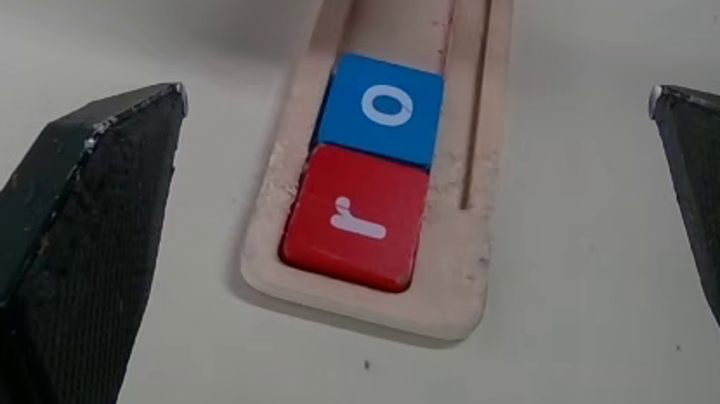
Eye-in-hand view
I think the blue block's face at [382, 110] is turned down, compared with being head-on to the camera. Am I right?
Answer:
No.
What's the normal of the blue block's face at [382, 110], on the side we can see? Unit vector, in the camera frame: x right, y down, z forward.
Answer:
(0.10, -0.41, -0.91)
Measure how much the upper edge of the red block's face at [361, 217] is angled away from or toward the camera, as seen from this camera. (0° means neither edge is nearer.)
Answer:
Away from the camera by 24 degrees.
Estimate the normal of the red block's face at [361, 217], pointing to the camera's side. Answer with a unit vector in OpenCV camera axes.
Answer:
(0.15, -0.42, -0.90)
